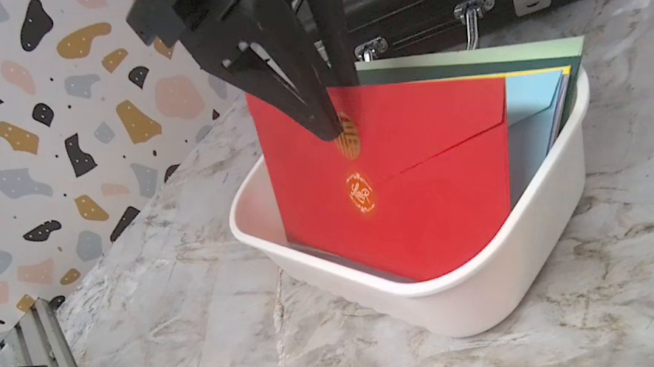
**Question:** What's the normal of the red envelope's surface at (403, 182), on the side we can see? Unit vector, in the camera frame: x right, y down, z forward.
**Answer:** (-0.68, 0.35, -0.64)

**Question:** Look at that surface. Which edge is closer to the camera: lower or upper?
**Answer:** the upper edge

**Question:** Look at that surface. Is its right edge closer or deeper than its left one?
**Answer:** closer

